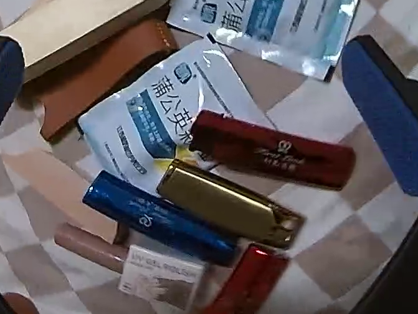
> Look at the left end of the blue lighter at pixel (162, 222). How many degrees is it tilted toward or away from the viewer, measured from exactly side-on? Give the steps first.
Ends: left (92, 182); right (236, 256)
Axis, right to left (right, down, forward): [-0.89, -0.46, 0.02]
Result: 2° away
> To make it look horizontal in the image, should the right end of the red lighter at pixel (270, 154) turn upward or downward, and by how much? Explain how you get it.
Ends: right (352, 174); left (190, 129)
Result: Turn it 16° up
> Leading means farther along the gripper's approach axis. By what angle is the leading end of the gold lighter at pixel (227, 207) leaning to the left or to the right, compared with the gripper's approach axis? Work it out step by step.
Ends: left (162, 172); right (295, 236)
Axis, right to left (right, down, forward): [-0.87, -0.49, 0.03]
Fingers: [-0.08, -0.76, 0.65]
Result: 62° left
